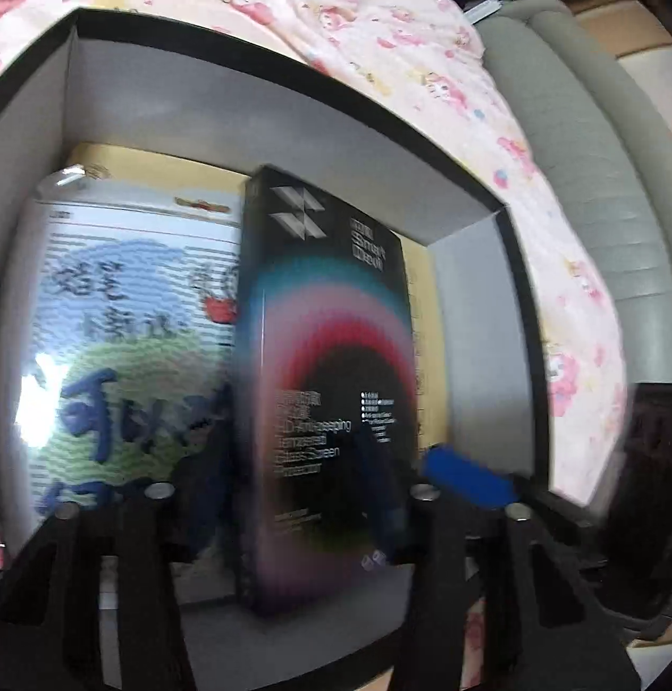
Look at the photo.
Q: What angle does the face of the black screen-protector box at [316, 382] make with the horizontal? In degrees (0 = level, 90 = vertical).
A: 2°
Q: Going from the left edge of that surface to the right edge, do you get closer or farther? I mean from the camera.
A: Farther
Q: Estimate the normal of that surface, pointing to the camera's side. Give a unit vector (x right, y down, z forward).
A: [0.64, -0.15, -0.75]
